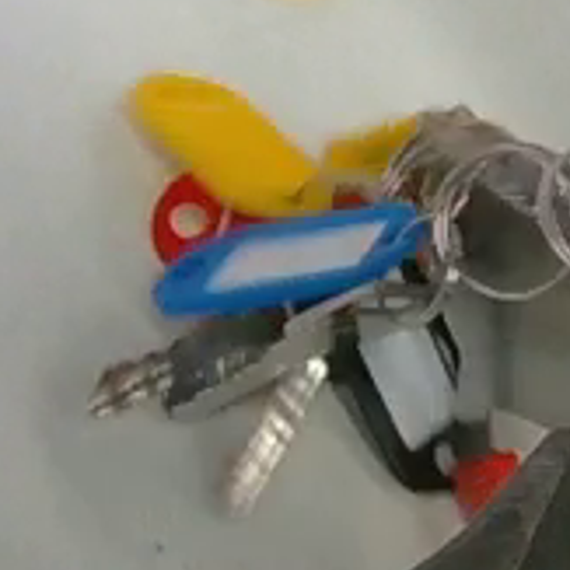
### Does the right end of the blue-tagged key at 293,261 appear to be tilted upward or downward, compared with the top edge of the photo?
Upward.

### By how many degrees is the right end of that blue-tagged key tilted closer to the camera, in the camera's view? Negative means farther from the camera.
20

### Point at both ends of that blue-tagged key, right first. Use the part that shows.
427,230 and 153,292

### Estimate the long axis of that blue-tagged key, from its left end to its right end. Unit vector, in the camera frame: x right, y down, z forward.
x=0.91, y=-0.21, z=-0.34

